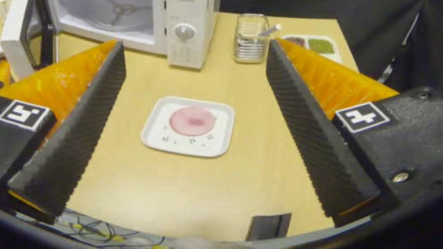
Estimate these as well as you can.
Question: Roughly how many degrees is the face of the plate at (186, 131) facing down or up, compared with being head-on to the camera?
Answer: 27 degrees up

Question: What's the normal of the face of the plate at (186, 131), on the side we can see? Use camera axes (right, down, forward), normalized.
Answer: x=0.11, y=-0.48, z=-0.87

